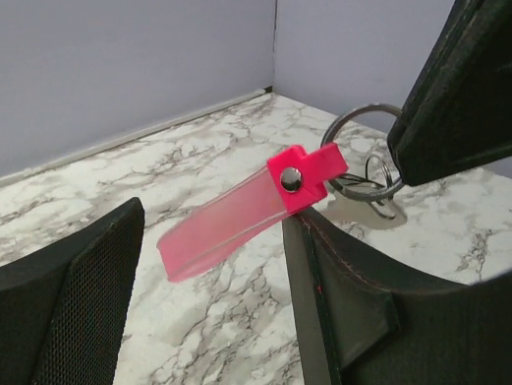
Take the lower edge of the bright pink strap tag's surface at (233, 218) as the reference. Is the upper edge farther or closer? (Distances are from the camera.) Closer
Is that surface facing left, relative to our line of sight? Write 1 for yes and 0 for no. 1
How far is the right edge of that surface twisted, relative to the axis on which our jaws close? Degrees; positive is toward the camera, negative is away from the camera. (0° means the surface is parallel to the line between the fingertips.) 37
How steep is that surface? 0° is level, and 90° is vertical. 70 deg
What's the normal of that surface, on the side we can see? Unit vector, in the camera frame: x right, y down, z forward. [-0.55, 0.14, -0.83]
